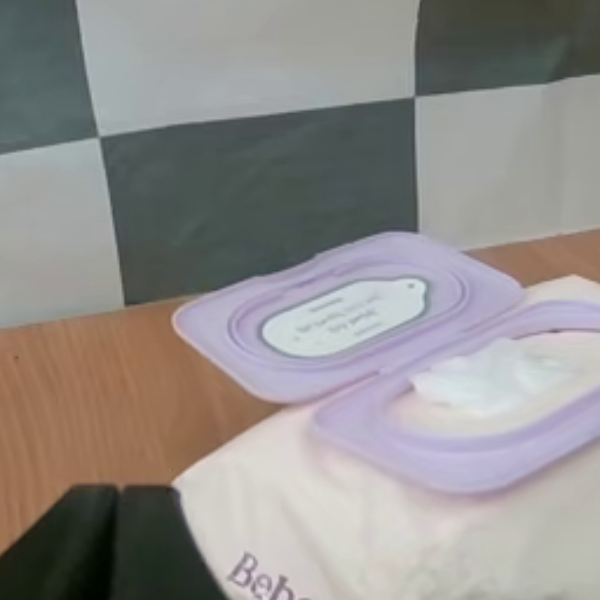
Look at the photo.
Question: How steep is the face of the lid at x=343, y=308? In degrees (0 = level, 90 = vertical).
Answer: 1 degree

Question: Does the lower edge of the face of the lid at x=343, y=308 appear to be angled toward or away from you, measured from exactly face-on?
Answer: toward

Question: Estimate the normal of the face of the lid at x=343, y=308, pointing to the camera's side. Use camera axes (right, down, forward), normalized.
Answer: (-0.03, -0.87, -0.49)

